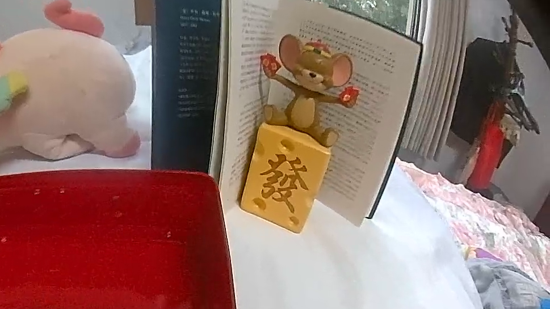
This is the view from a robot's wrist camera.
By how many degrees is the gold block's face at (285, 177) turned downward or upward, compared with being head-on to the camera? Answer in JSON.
{"direction": "down", "degrees": 20}
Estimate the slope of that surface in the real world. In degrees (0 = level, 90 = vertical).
84 degrees
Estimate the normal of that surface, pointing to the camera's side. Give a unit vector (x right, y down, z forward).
(-0.17, 0.29, -0.94)
